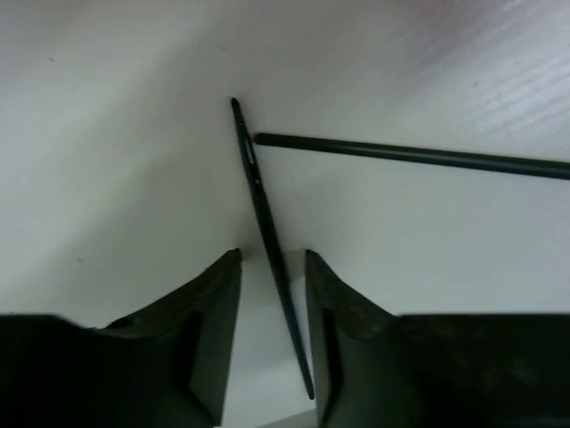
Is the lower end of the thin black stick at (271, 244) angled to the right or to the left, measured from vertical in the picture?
right

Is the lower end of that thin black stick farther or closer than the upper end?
farther

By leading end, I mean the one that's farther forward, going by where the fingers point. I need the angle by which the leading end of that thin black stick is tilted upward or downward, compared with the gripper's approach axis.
up by 68°

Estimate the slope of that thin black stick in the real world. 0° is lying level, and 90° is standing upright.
0°

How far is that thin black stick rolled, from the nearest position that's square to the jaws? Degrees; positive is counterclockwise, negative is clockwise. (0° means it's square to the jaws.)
12

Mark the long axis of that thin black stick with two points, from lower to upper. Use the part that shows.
(312, 399) and (233, 98)

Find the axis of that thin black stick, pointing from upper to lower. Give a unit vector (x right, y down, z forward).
[0.20, 0.87, 0.45]

